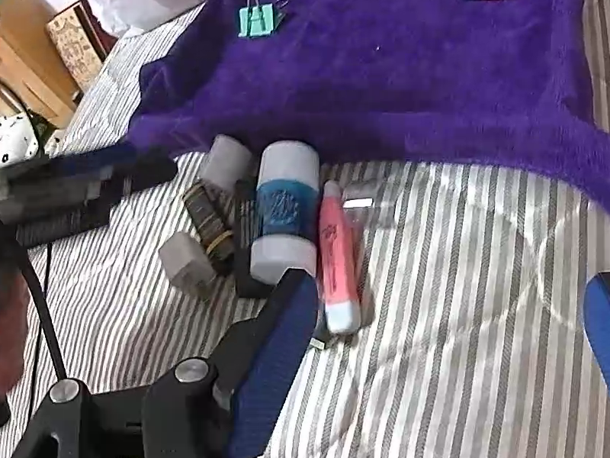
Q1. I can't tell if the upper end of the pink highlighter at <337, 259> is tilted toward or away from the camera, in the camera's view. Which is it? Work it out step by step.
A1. Ends: upper <331, 181>; lower <346, 337>
Axis, lower to upper (right, down, forward): (-0.03, -0.87, 0.49)
Result: away

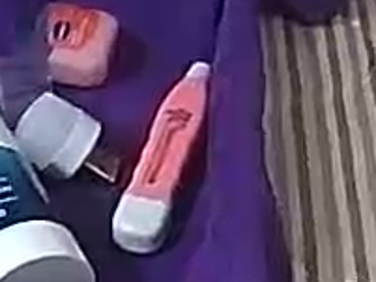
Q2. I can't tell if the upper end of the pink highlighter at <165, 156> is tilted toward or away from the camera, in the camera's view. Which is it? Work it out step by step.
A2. Ends: upper <200, 61>; lower <129, 252>
Axis, lower to upper (right, down, forward): (0.23, -0.63, 0.74)
Result: away

